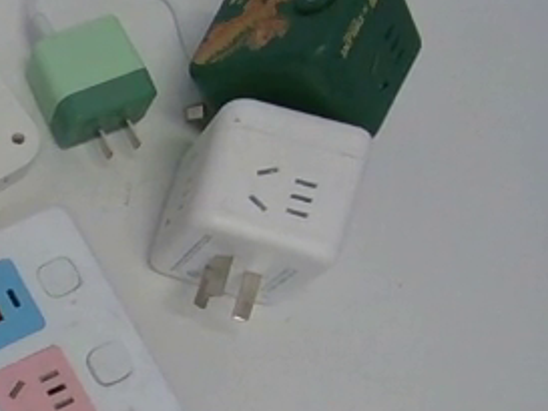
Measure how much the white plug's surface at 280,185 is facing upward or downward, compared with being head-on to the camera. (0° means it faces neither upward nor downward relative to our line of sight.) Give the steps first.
Normal (right, down, forward): (0.34, -0.37, -0.86)
Result: 24° upward
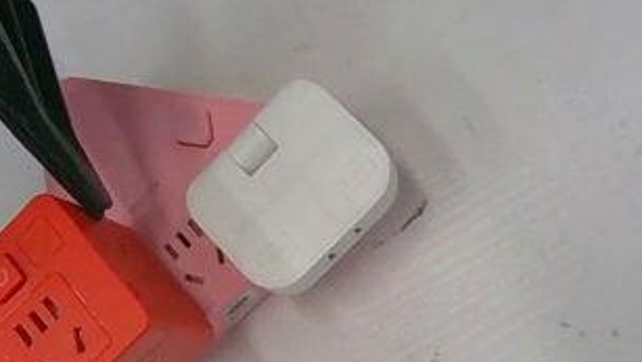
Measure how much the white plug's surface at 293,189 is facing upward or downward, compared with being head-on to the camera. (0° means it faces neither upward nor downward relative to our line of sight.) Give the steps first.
Normal (right, down, forward): (-0.31, -0.30, -0.90)
Result: 18° upward
